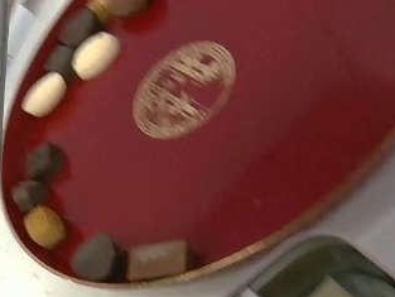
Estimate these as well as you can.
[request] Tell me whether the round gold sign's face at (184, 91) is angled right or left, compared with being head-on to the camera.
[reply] Left
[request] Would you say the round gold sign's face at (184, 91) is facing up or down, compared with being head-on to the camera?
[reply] Up
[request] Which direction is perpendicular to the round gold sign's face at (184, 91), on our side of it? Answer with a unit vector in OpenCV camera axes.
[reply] [-0.45, -0.48, -0.75]
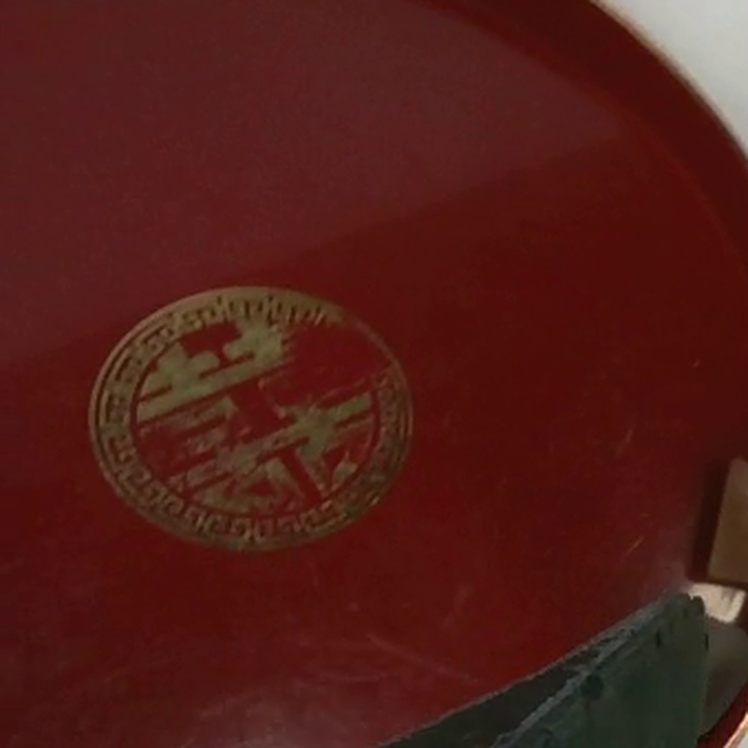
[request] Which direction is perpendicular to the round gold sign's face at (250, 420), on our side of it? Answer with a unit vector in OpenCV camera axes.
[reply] [-0.10, -0.26, -0.96]
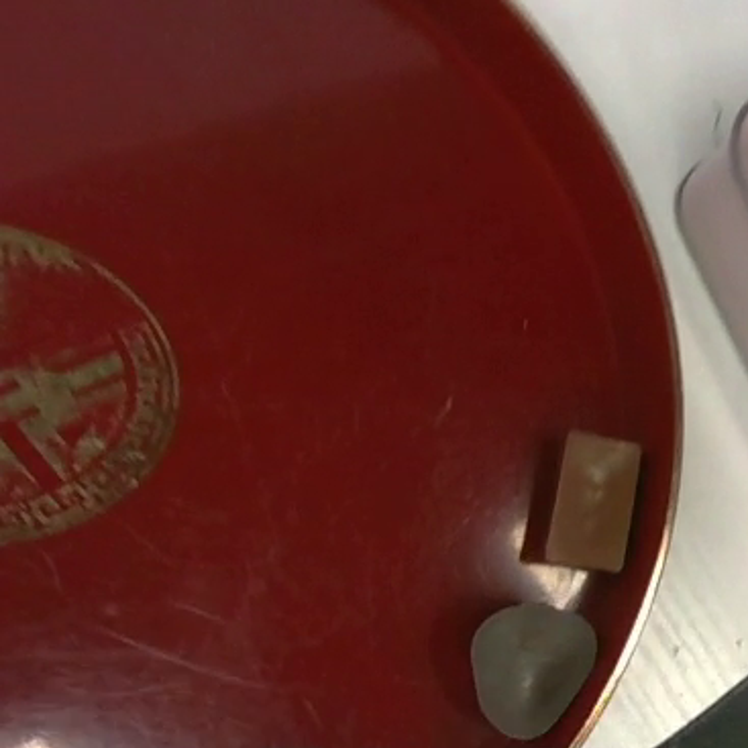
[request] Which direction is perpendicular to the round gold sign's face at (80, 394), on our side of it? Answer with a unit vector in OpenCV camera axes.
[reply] [0.06, -0.21, -0.98]
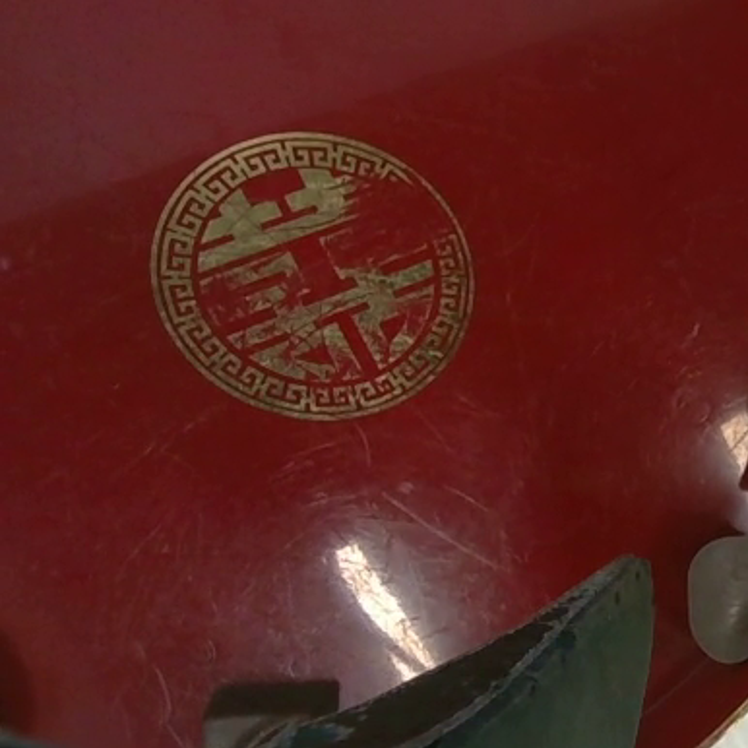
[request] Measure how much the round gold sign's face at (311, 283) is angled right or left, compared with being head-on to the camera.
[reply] Left by 14°
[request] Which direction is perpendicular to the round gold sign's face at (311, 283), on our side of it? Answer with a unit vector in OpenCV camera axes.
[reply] [-0.19, -0.08, -0.98]
